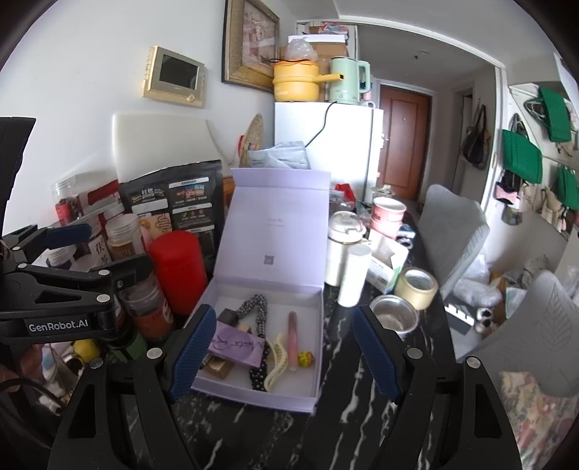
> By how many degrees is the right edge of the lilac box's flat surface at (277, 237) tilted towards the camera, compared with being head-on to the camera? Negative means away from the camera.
7
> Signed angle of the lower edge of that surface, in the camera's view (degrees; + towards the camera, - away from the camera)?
23
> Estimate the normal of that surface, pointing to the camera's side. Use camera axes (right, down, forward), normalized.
x=-0.06, y=-0.41, z=-0.91
